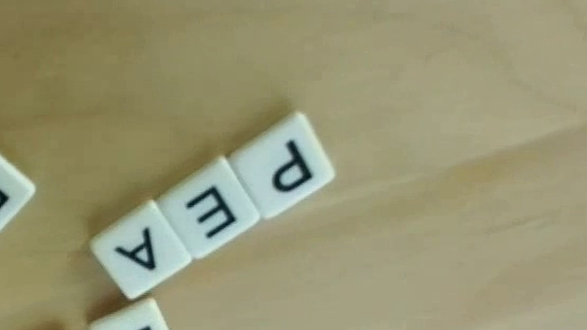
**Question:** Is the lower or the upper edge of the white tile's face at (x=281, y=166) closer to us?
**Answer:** Upper.

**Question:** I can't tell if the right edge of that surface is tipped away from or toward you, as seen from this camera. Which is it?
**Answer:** Away.

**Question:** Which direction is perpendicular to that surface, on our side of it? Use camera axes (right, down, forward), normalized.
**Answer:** [0.32, 0.27, -0.91]

